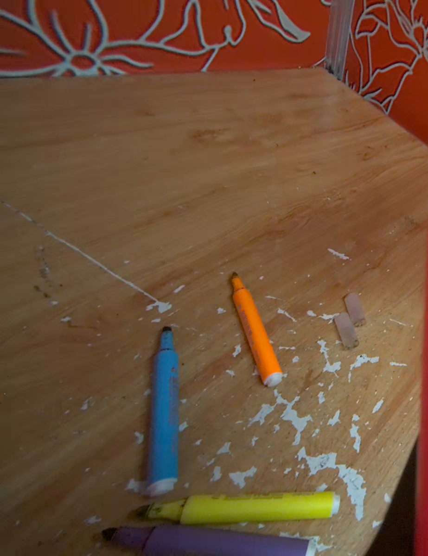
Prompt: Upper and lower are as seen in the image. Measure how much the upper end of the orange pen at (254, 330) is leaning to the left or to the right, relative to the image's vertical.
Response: 20° left

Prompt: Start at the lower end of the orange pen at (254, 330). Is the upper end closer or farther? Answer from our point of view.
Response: Farther

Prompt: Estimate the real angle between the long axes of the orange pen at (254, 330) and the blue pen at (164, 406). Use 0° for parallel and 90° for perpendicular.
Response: 10°

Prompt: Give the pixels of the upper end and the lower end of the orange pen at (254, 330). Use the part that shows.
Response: (233, 273) and (275, 386)

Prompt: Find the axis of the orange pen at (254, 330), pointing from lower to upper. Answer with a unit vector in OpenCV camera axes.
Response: x=-0.22, y=-0.74, z=0.63

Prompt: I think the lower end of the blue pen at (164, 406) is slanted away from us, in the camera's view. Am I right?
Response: Nope

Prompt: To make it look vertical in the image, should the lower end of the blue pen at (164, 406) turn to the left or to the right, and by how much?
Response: Turn it 2° right

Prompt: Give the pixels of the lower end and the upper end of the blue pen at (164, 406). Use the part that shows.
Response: (162, 494) and (167, 326)

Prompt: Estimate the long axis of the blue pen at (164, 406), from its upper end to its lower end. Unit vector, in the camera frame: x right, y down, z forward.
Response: x=0.05, y=0.78, z=-0.63

